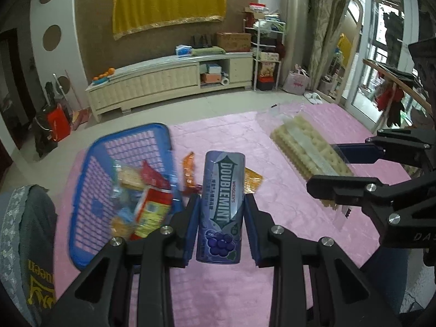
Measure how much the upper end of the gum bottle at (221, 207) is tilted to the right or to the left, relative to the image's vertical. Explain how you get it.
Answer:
Ends: upper (225, 150); lower (217, 264)
Result: to the right by 4 deg
